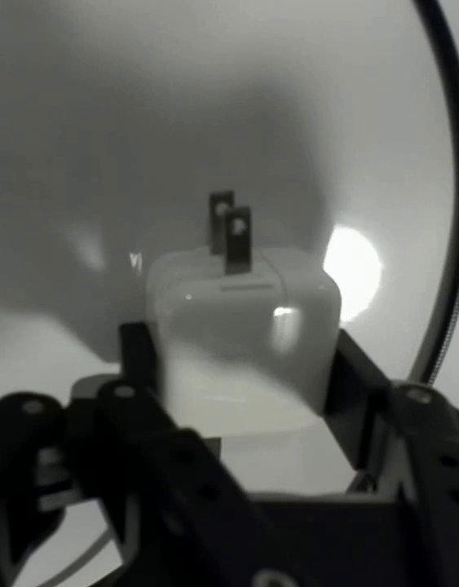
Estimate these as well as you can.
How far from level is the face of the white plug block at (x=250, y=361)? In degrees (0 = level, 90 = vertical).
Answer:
2°
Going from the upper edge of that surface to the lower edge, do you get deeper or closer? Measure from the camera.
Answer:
deeper
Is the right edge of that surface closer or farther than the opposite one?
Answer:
farther
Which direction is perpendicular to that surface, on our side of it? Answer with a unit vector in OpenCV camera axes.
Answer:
(0.19, 0.40, -0.90)
